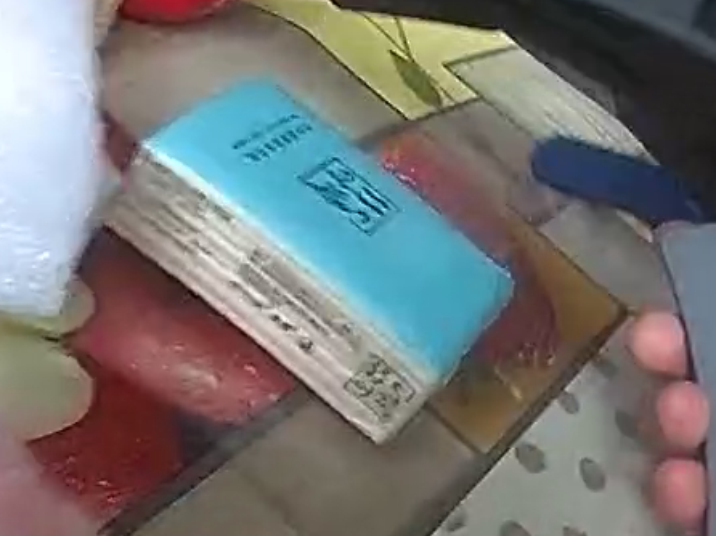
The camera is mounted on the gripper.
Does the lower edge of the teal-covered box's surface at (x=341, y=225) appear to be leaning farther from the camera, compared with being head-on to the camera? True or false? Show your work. Normal (right, down, forward): [0.47, -0.63, -0.62]
Result: false
